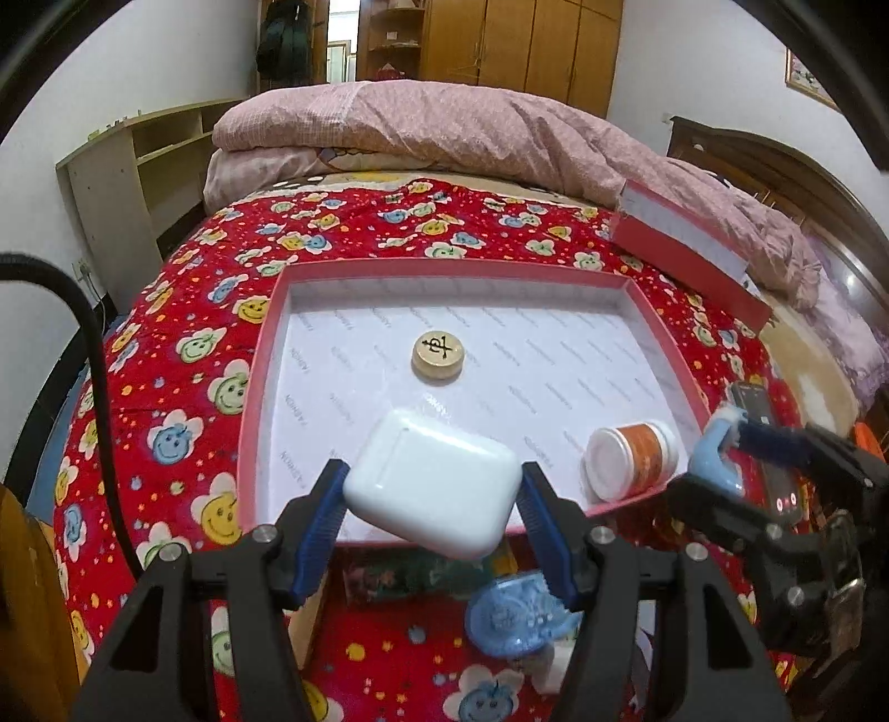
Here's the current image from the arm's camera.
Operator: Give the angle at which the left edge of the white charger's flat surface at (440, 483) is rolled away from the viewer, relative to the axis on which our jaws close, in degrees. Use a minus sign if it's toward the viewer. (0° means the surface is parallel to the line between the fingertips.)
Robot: 0
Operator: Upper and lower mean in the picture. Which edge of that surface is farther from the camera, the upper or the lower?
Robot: upper
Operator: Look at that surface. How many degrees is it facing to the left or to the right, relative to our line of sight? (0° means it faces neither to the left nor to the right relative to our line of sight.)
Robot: 3° right
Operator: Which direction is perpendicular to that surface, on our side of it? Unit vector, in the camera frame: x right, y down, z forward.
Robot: [0.05, -0.56, -0.83]
